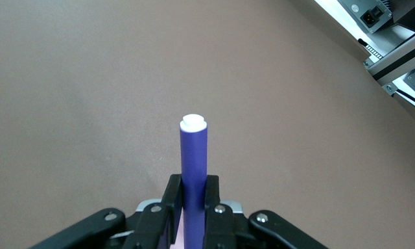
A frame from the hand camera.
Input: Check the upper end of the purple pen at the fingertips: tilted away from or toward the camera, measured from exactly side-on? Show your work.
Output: Ends: upper (194, 114); lower (195, 248)
Axis, lower to upper (right, down, forward): [0.01, -0.95, -0.32]
Result: toward
